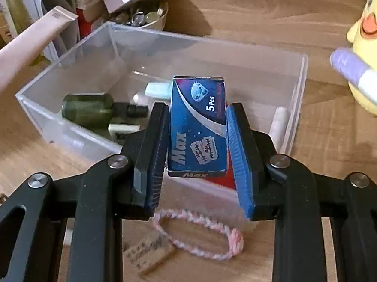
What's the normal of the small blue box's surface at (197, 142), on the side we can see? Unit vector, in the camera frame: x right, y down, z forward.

[-0.02, -0.21, -0.98]

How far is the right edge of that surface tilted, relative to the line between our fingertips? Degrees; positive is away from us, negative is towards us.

0

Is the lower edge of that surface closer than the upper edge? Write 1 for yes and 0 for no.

1

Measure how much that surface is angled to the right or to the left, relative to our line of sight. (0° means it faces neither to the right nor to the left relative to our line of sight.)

0 degrees

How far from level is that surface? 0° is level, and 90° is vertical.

25 degrees

